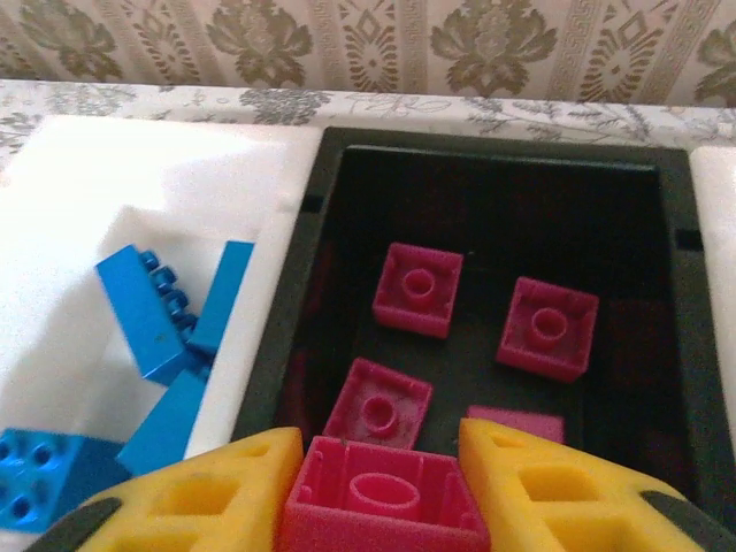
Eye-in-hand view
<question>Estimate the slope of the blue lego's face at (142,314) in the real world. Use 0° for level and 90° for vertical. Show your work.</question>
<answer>Normal (right, down, forward): x=-0.14, y=-0.45, z=-0.88
Up: x=-0.11, y=-0.48, z=-0.87
Result: 2 degrees</answer>
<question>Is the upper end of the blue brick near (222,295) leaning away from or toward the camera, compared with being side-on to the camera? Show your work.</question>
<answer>Ends: upper (242,240); lower (201,352)
Axis, lower to upper (right, down, forward): x=0.19, y=-0.89, z=0.42
Result: away from the camera</answer>
